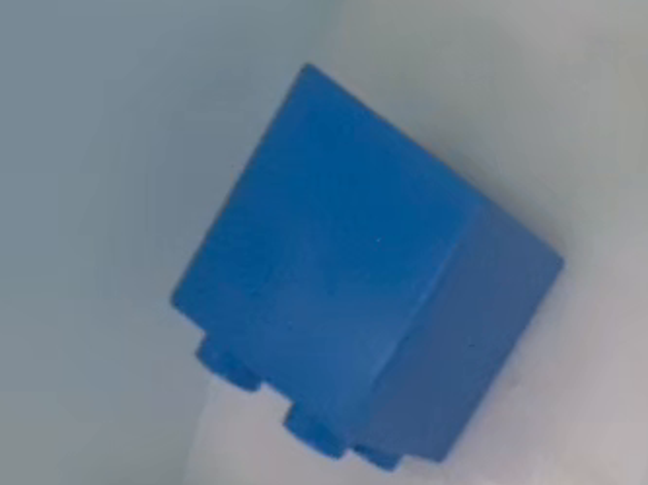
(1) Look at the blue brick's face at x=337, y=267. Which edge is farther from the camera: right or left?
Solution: left
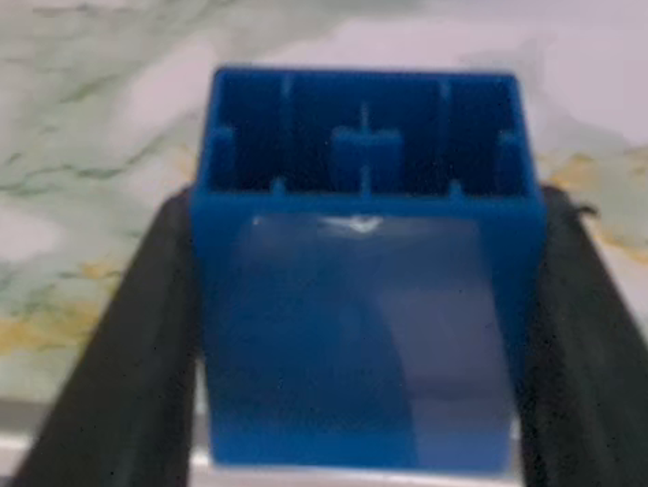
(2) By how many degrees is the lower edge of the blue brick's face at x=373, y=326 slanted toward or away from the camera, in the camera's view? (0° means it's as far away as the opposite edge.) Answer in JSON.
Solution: {"direction": "away", "degrees": 52}
